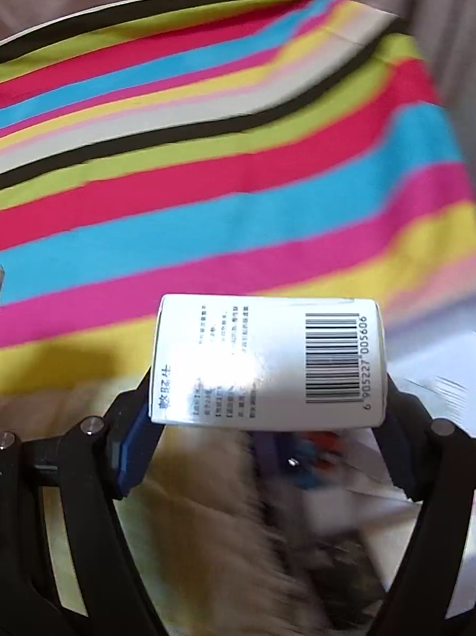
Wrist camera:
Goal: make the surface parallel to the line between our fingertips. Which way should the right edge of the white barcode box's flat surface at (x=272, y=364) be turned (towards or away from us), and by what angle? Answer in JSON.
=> {"turn": "away", "degrees": 1}
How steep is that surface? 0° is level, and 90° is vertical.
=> 12°
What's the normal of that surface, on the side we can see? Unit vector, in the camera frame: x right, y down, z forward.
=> x=-0.10, y=-0.26, z=-0.96
